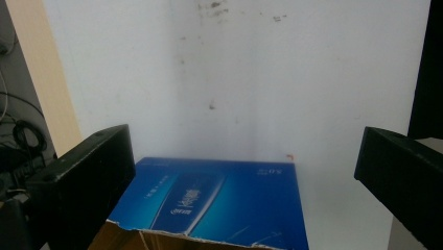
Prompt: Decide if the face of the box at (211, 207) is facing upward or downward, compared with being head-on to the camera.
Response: up

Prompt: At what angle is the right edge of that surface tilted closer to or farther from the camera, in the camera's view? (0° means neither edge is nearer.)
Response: 7 degrees closer

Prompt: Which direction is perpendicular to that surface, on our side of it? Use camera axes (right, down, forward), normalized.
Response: [-0.06, -0.96, -0.28]

